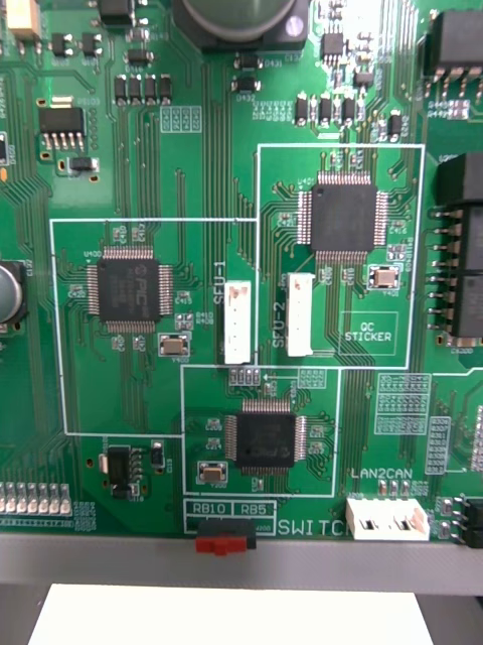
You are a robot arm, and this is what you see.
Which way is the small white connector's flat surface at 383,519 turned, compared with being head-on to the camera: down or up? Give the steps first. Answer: Normal (right, down, forward): [0.03, -0.81, -0.58]
Result: Up
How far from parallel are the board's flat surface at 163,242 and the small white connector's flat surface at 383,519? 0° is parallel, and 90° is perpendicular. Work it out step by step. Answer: Normal (right, down, forward): [-0.02, 0.17, -0.99]
Other normal: [0.03, -0.81, -0.58]
Result: 64 deg
